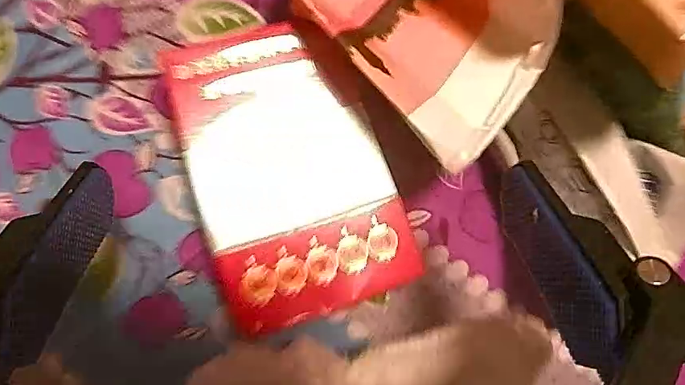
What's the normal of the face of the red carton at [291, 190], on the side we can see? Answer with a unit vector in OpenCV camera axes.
x=0.14, y=-0.17, z=-0.98
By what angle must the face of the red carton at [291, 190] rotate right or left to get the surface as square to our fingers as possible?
Turn it 5° left
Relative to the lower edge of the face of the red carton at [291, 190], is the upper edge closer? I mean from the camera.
No
